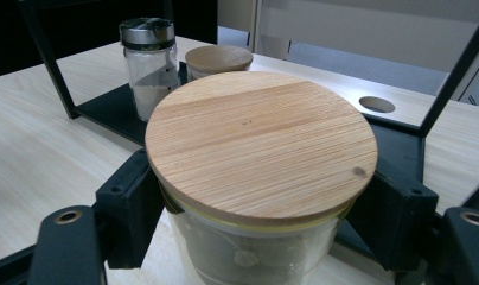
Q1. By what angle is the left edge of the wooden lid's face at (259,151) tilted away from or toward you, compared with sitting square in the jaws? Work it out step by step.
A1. Normal (right, down, forward): (0.08, -0.70, -0.71)
Line between the fingertips: (1.00, 0.01, 0.05)
Result: 2° toward me

